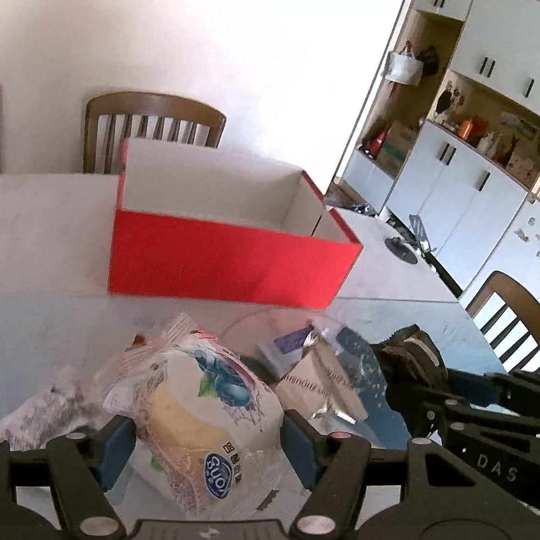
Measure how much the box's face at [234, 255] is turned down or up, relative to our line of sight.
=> 41° down
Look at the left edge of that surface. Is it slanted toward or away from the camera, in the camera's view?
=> toward
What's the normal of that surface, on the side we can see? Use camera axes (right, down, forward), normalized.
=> [0.24, 0.67, -0.70]
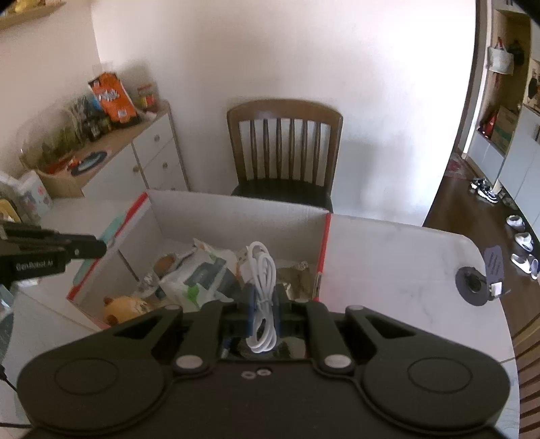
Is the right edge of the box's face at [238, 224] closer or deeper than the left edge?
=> closer
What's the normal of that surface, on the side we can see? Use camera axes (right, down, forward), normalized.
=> [-0.24, 0.63, -0.73]
